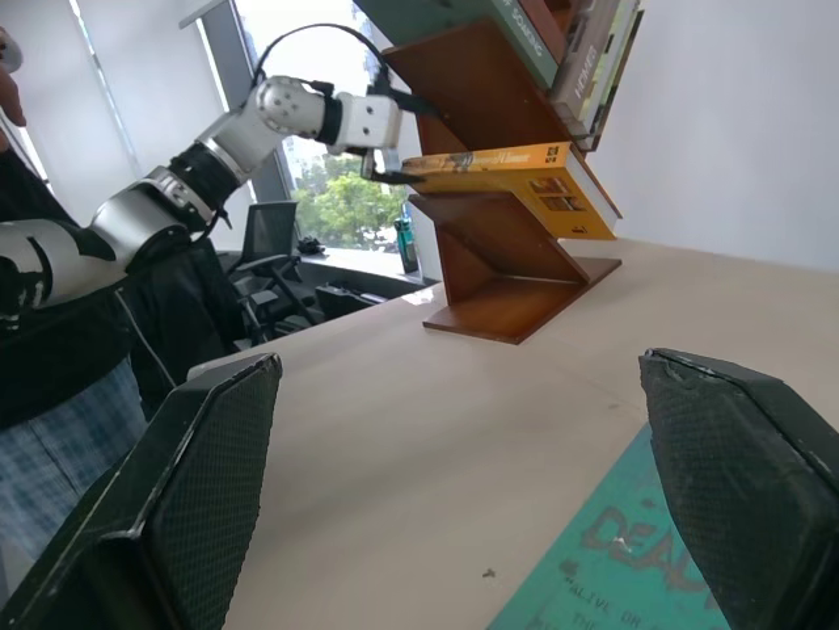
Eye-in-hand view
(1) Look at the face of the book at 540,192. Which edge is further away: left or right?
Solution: Left.
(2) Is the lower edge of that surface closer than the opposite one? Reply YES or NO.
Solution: NO
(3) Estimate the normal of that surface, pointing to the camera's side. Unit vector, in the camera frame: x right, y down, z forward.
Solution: (-0.34, 0.92, -0.21)
